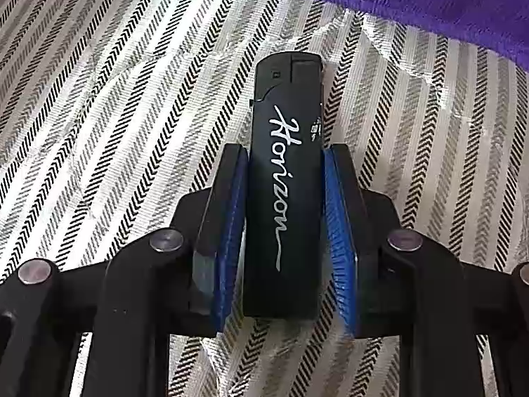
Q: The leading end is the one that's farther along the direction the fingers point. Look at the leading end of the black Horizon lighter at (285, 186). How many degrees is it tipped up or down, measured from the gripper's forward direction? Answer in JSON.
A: {"direction": "up", "degrees": 48}
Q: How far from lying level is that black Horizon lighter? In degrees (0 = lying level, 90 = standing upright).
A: 5 degrees.
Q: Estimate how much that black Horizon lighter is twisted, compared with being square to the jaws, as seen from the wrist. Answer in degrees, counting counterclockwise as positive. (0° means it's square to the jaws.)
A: -2
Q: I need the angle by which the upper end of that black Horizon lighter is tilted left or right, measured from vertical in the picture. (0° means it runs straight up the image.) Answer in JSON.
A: {"direction": "right", "degrees": 2}
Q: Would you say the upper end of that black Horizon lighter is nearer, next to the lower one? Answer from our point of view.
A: No.
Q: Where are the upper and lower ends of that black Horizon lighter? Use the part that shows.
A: (290, 52) and (281, 319)
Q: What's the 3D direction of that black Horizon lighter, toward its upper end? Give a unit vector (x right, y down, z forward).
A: (0.05, -0.99, 0.12)
